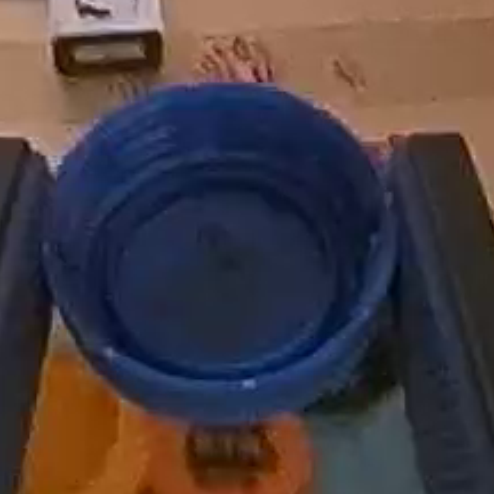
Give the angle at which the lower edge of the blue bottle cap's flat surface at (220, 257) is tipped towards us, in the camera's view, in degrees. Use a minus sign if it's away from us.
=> 2
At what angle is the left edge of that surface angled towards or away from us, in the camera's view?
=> 1 degree towards
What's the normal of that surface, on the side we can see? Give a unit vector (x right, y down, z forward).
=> x=0.03, y=-0.05, z=-1.00
